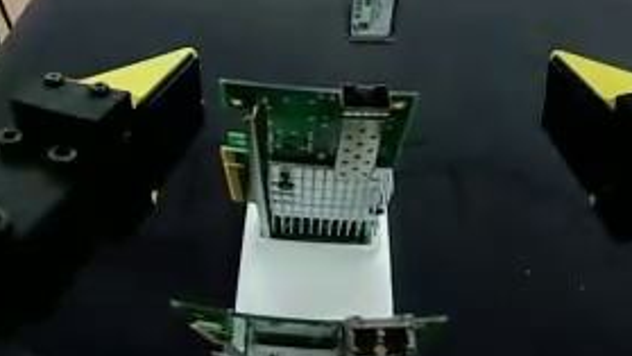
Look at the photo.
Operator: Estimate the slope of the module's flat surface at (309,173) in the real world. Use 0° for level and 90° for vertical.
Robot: 86 deg
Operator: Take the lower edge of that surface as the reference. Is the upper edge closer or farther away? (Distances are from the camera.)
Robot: closer
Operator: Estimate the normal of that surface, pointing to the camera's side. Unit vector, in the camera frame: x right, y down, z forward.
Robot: x=-0.08, y=0.85, z=-0.52
